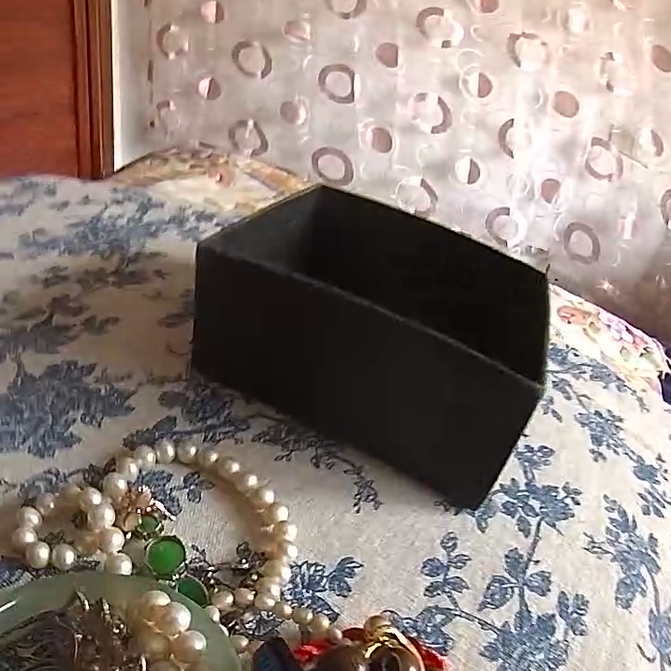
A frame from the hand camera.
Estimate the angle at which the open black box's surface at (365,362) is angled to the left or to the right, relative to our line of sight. 21 degrees left
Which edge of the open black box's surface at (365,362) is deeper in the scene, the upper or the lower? lower
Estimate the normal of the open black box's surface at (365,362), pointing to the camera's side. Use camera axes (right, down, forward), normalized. (-0.36, 0.39, -0.85)
